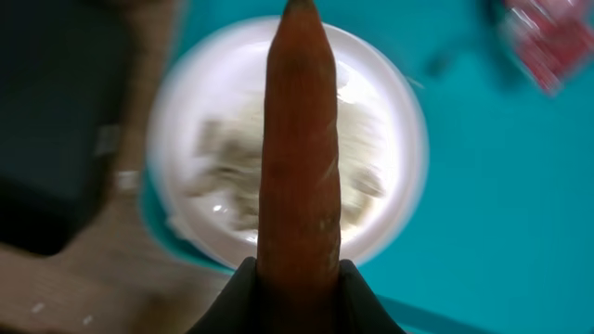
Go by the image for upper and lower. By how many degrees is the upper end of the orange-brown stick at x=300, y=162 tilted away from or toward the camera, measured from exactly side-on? away from the camera by 6 degrees
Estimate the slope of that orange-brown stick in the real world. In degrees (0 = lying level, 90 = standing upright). 19 degrees
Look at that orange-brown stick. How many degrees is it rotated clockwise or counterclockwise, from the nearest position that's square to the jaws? 0 degrees
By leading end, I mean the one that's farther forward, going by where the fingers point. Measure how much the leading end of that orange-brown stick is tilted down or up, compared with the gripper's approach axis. up by 60 degrees
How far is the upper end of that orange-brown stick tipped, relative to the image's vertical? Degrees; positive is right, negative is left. 1
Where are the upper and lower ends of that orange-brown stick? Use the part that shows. x=302, y=0 and x=298, y=322
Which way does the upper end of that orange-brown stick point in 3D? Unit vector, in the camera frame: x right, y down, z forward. [0.02, -1.00, 0.07]
